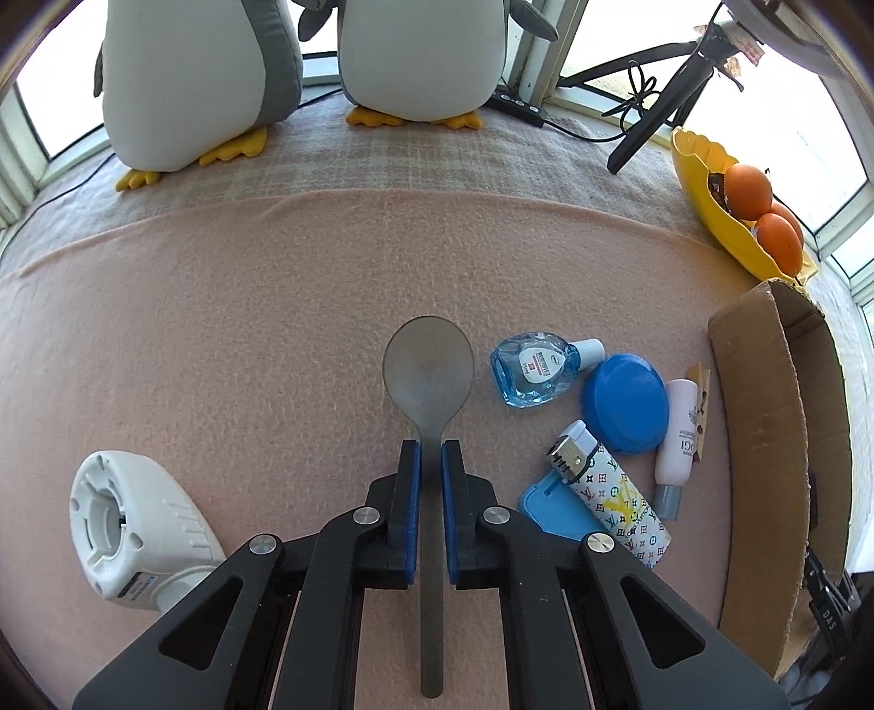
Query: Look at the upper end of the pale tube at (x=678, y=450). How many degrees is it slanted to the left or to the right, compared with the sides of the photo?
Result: 13° right.
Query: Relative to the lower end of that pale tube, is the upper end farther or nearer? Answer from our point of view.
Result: Farther.
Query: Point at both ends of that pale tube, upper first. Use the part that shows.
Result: (x=691, y=379) and (x=658, y=519)
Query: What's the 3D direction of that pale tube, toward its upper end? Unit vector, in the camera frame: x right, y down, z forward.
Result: [0.37, -0.89, 0.25]
